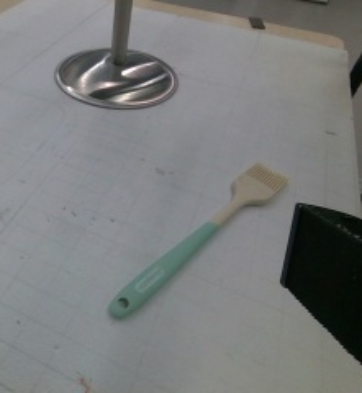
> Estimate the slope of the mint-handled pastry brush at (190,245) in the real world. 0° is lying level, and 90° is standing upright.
1 deg
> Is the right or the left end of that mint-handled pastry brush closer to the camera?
left
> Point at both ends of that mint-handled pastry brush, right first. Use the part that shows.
(275,168) and (111,316)
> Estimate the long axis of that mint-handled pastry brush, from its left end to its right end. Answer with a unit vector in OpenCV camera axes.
(0.58, -0.46, 0.67)
